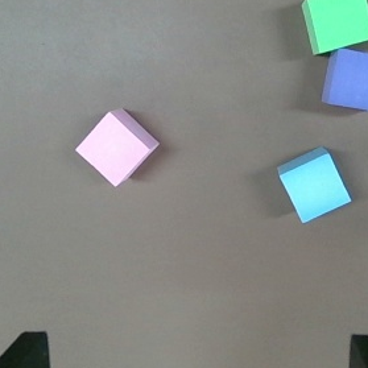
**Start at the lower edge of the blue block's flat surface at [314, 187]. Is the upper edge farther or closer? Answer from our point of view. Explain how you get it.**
Normal (right, down, forward): (-0.14, 0.19, -0.97)
Result: Closer.

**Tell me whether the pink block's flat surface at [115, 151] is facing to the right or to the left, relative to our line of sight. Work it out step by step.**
Normal (right, down, forward): (-0.13, 0.20, -0.97)
Result: Left.

